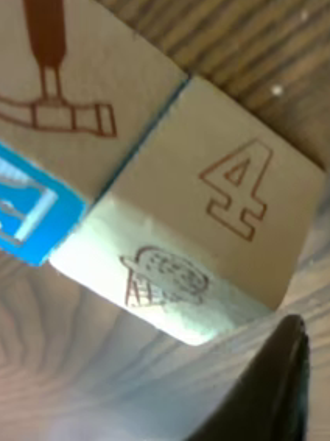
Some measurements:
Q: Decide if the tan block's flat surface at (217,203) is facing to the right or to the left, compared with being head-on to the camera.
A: to the right
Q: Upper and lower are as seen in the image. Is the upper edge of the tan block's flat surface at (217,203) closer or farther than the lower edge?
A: farther
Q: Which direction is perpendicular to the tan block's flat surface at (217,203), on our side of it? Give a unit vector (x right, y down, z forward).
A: x=0.37, y=-0.31, z=-0.88
